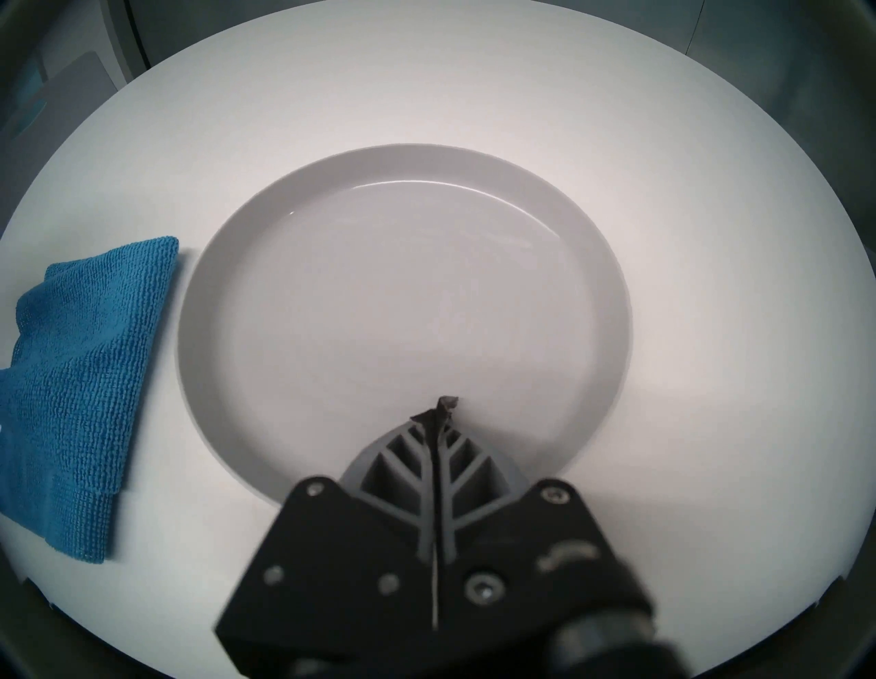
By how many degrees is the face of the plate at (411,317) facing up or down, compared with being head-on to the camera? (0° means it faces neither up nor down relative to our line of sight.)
Up by 31 degrees
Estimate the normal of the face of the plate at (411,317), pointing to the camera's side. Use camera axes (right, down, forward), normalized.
[0.04, -0.45, -0.89]
